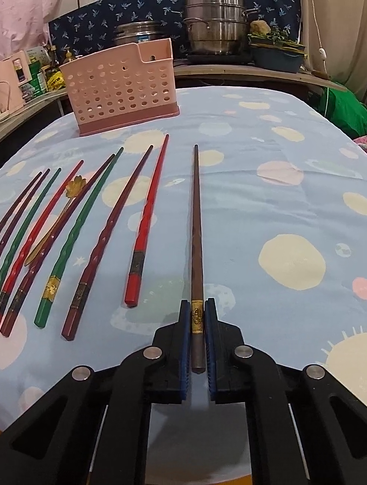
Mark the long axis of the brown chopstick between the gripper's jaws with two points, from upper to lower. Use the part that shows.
<195, 144> and <199, 374>
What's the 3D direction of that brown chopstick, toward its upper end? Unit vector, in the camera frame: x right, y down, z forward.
x=0.03, y=-0.72, z=0.70
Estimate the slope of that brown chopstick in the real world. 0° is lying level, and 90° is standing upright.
4 degrees
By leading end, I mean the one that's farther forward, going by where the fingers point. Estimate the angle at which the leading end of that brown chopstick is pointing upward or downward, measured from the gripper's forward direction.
33 degrees up
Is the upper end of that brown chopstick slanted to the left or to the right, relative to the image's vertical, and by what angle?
1 degree left
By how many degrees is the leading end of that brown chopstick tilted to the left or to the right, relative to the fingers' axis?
1 degree left
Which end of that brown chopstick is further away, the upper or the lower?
Upper
